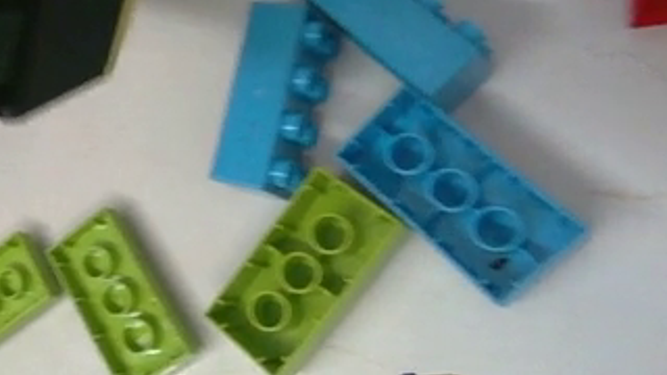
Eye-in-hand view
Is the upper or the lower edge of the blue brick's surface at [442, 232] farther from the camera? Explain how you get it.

Normal (right, down, forward): x=-0.19, y=-0.19, z=-0.96
Result: the upper edge

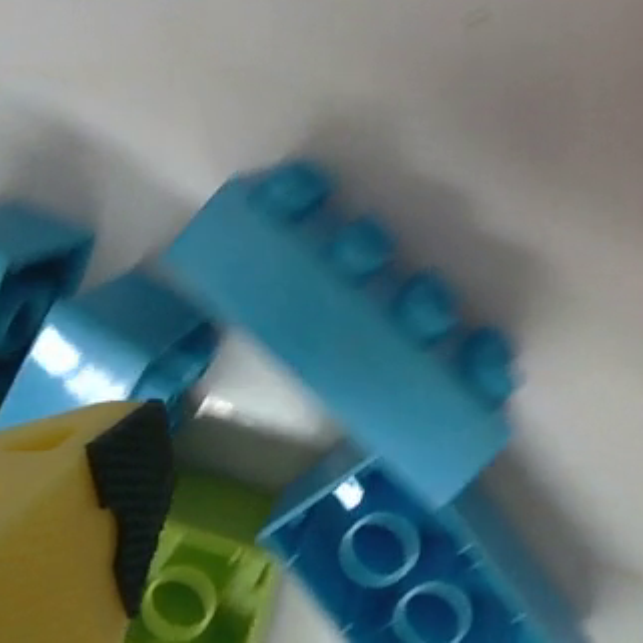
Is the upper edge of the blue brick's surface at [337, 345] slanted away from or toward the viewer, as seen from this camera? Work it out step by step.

Normal (right, down, forward): x=-0.22, y=0.28, z=-0.93
Result: toward the viewer

